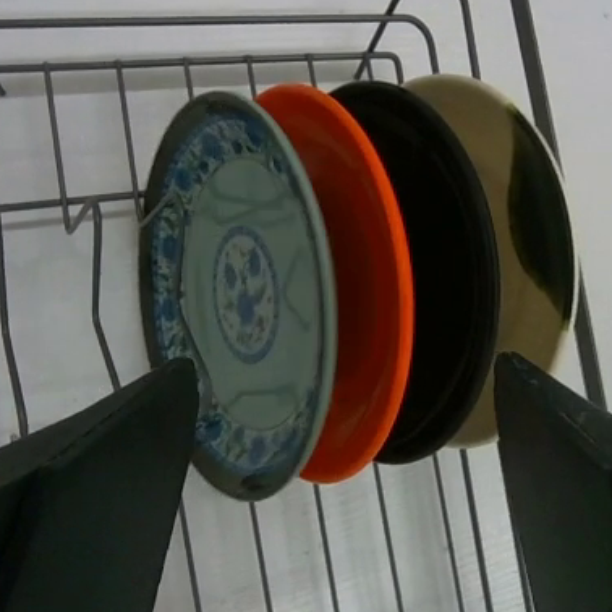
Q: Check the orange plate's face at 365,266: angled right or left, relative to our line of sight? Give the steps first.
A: Normal (right, down, forward): (-0.81, 0.11, -0.57)
Result: Left
